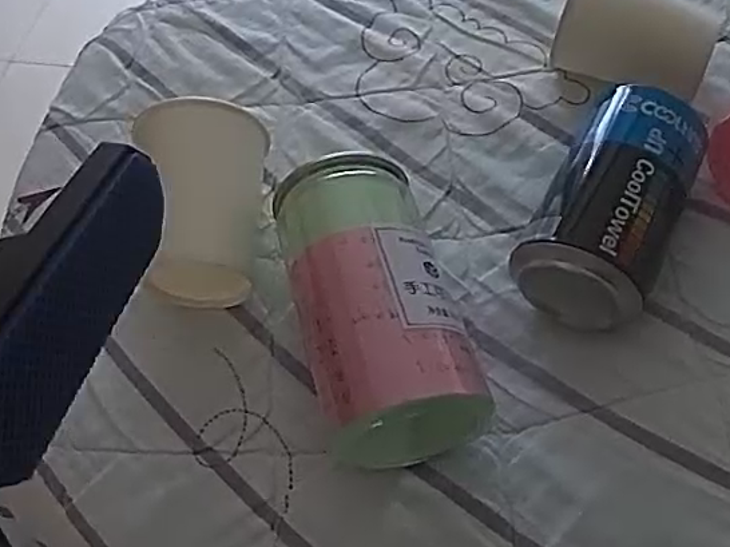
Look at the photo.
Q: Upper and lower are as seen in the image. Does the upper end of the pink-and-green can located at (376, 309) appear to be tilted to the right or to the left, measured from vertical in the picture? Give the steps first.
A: Ends: upper (330, 155); lower (428, 460)
Result: To the left.
